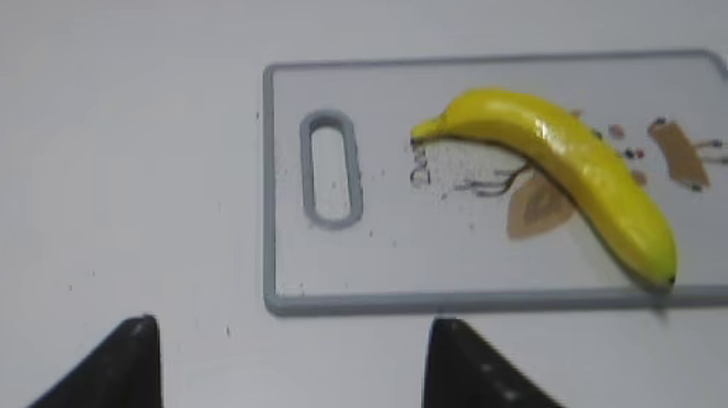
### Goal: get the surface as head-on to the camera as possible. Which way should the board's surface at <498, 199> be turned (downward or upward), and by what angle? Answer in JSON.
{"turn": "down", "degrees": 40}

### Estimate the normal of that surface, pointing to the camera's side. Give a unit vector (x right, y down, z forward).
x=0.06, y=-0.63, z=-0.78

